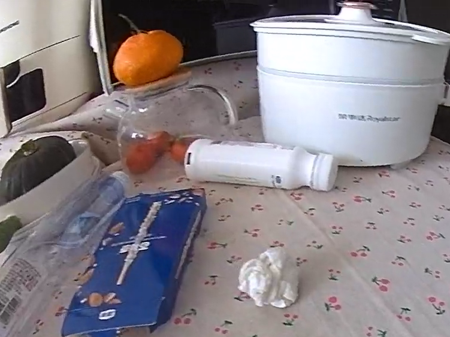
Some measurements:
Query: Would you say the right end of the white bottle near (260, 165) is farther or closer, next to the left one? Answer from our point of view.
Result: Closer
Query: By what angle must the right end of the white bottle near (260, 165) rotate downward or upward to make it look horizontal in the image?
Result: Turn it upward by 5 degrees
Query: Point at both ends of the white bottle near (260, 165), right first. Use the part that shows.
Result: (336, 175) and (183, 161)
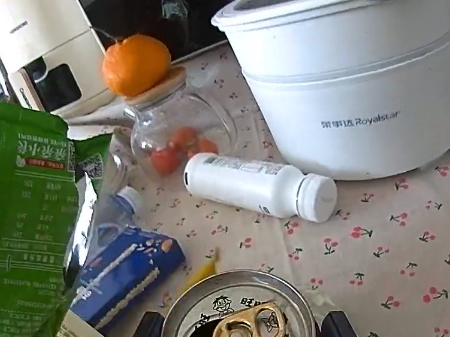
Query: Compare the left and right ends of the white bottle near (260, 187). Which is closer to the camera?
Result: The right end
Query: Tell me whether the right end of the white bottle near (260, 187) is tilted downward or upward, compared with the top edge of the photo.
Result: Downward
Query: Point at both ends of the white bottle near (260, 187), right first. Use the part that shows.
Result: (336, 205) and (183, 171)
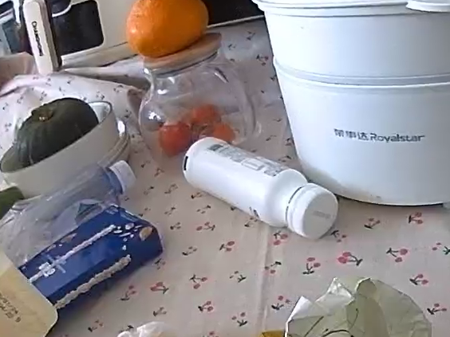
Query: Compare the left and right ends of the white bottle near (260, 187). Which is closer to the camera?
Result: The right end
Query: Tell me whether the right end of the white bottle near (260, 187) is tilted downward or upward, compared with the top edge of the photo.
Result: Downward
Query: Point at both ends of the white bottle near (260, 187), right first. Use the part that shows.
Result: (335, 224) and (186, 152)
